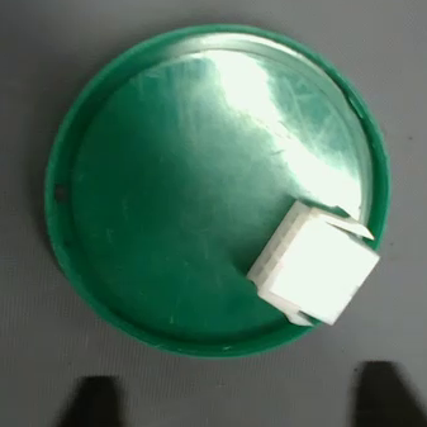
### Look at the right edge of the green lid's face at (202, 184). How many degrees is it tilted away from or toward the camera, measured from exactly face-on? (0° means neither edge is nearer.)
5 degrees away.

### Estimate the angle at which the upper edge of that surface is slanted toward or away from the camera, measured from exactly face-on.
13 degrees toward.

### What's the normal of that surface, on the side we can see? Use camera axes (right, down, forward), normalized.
[0.10, 0.26, -0.96]

